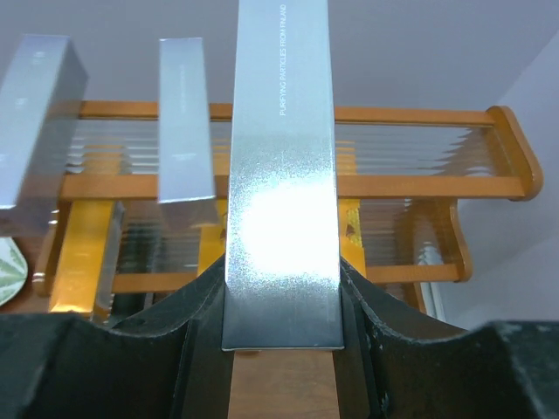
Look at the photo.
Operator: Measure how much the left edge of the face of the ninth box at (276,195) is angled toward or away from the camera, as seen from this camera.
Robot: away from the camera by 3 deg
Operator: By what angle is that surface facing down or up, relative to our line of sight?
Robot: up by 20 deg
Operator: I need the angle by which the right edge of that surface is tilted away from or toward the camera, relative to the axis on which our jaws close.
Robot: toward the camera by 1 deg
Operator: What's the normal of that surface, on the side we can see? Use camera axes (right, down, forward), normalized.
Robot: x=-0.03, y=-0.30, z=-0.95
